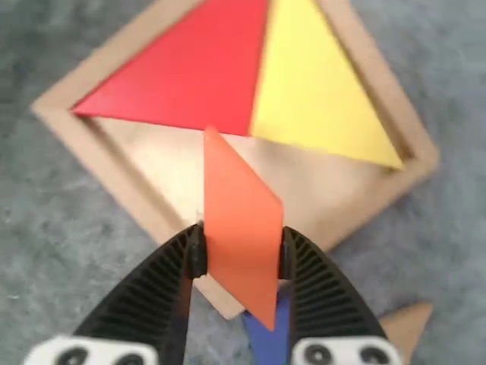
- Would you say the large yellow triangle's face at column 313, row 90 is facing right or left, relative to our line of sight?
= Right
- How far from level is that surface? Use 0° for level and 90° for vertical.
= 1°
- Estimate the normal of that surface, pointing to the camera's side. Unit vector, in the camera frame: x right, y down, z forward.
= [0.13, 0.23, -0.96]
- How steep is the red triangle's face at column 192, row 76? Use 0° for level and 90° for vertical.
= 3°
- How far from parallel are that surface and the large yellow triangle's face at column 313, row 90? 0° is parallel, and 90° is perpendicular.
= 3°
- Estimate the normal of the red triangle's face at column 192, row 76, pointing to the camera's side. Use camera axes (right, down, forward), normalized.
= [0.08, 0.24, -0.97]
